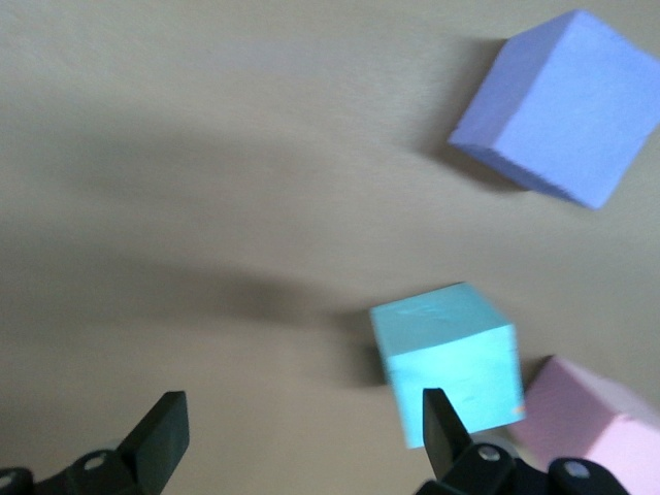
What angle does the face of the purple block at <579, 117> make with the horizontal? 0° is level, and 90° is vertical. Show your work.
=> Normal (right, down, forward): x=0.02, y=0.31, z=-0.95
Up: x=0.06, y=0.27, z=-0.96
Result: 3°
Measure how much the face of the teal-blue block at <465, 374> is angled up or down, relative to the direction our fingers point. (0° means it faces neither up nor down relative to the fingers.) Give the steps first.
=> Normal (right, down, forward): x=0.02, y=0.24, z=-0.97
Fingers: x=0.00, y=-0.11, z=0.99
Result: 8° down
